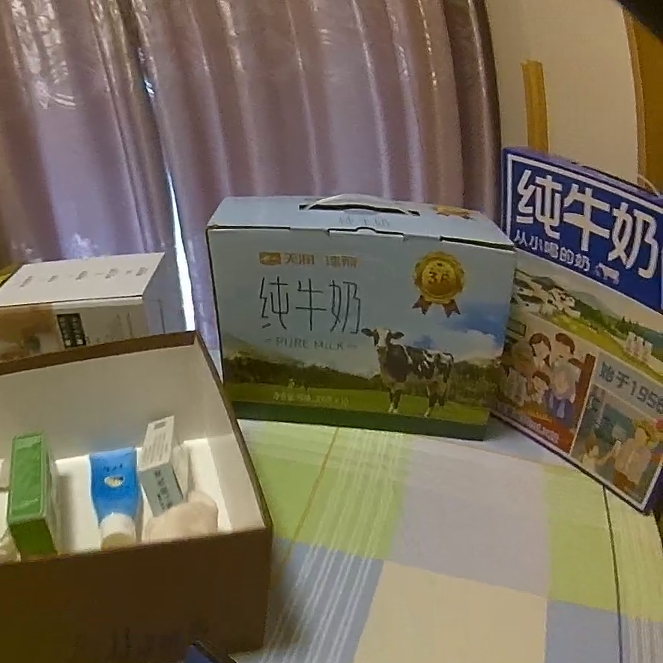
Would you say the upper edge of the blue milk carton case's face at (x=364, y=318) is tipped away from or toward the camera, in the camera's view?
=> Toward
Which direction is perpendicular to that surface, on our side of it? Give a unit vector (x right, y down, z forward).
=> x=0.00, y=0.44, z=-0.90
